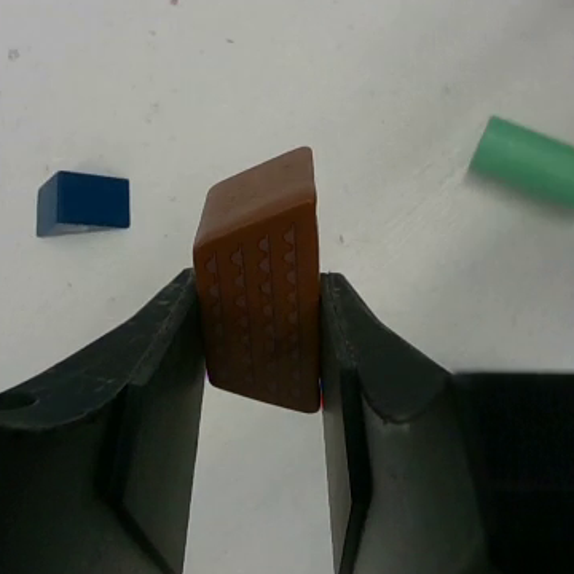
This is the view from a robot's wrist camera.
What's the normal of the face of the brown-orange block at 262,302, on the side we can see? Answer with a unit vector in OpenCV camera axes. x=0.00, y=0.46, z=-0.89
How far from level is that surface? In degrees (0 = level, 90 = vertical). 36°
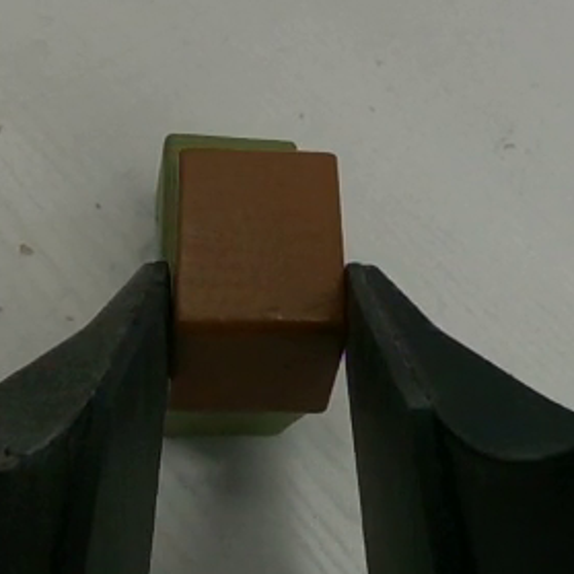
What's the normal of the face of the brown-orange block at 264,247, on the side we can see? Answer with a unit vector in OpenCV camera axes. x=0.15, y=-0.39, z=-0.91
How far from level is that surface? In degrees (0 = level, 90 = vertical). 4°
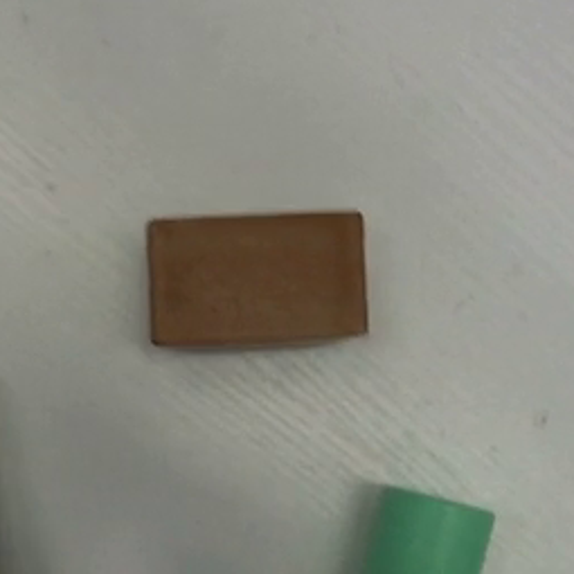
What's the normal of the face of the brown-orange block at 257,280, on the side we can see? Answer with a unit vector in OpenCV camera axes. x=0.08, y=-0.11, z=-0.99
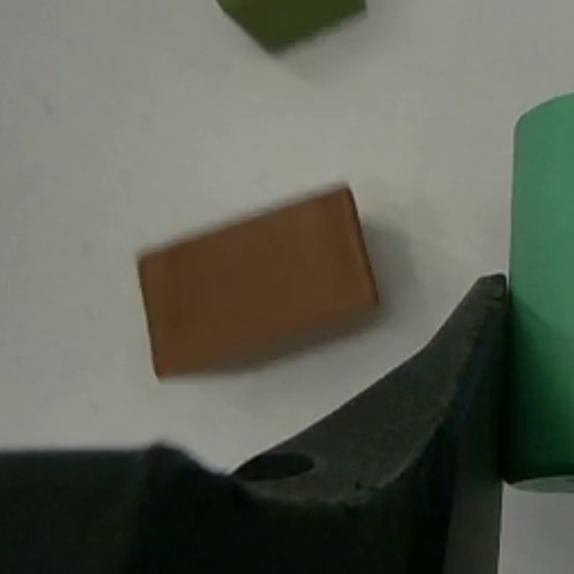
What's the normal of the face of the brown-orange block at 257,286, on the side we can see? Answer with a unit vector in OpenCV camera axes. x=-0.41, y=-0.13, z=-0.90
